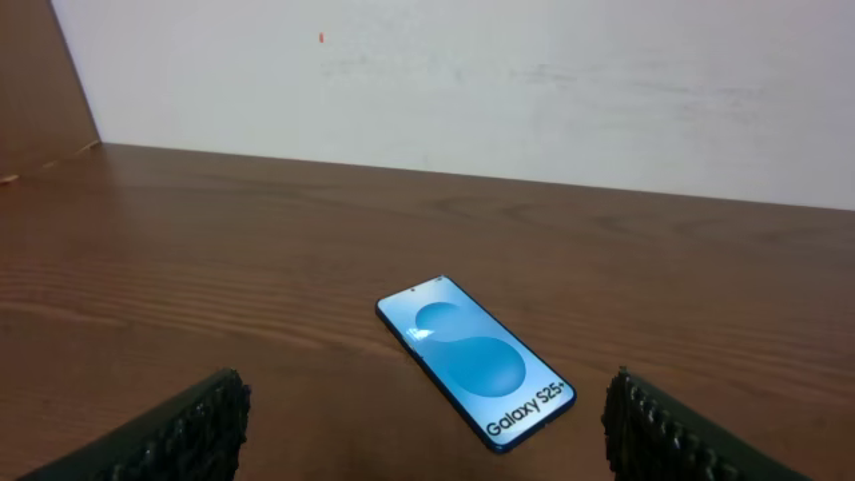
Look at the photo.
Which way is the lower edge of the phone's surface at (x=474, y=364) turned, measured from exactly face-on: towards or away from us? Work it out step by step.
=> Normal (right, down, forward): (0.04, -0.84, -0.54)
Result: towards us
